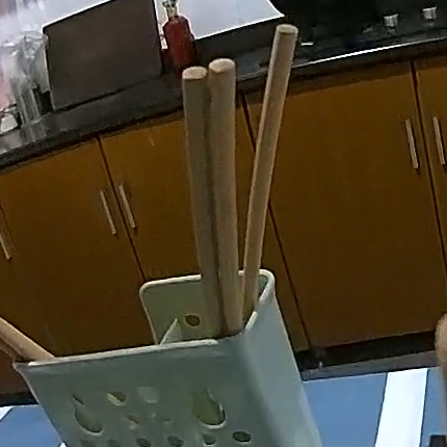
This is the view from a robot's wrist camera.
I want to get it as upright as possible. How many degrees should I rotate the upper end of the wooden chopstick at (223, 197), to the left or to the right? turn it 10 deg left
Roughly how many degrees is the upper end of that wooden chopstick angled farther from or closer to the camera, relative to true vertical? 27 deg closer
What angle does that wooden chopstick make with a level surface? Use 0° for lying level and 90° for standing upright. 62 deg
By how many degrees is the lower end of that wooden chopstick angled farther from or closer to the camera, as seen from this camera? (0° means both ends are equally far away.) 43 deg farther
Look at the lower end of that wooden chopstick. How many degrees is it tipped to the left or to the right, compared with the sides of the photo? 3 deg right
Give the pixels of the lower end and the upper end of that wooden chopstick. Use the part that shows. (234, 335) and (219, 58)
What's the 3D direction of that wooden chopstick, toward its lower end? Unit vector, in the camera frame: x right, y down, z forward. x=0.06, y=0.73, z=0.68
